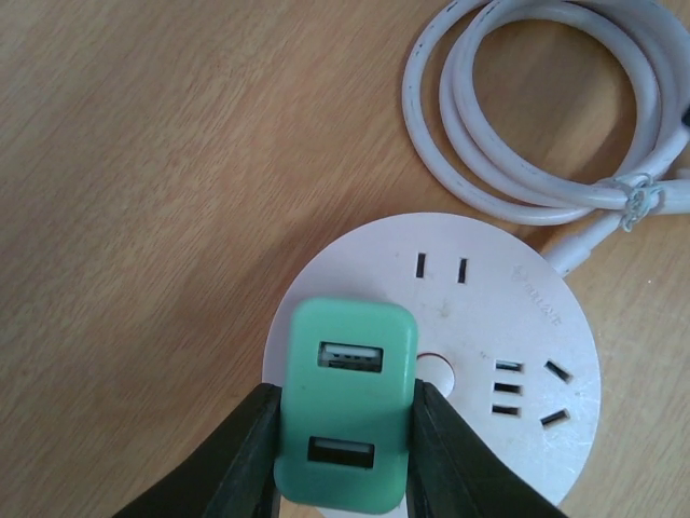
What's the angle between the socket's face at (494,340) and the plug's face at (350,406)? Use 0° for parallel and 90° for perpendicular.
2 degrees
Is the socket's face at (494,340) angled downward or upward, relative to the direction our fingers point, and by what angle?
upward by 33 degrees
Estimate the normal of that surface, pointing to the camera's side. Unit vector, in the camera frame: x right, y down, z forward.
[-0.02, -0.12, -0.99]
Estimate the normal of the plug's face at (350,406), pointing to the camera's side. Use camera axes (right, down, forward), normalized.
[-0.03, -0.15, -0.99]
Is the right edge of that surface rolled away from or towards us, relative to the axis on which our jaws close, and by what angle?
towards us by 1 degree
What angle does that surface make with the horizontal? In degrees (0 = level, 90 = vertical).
2 degrees
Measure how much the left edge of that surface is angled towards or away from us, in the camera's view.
away from us by 1 degree
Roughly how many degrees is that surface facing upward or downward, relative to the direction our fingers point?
upward by 35 degrees
